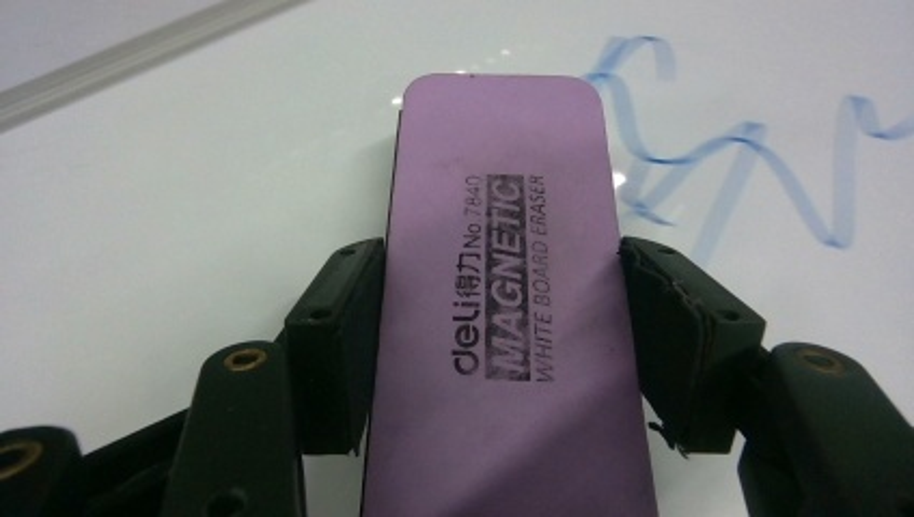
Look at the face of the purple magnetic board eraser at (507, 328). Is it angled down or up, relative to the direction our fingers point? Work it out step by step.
Normal (right, down, forward): [0.00, -0.38, -0.93]
Fingers: [0.00, -0.30, 0.95]
Result: Up.
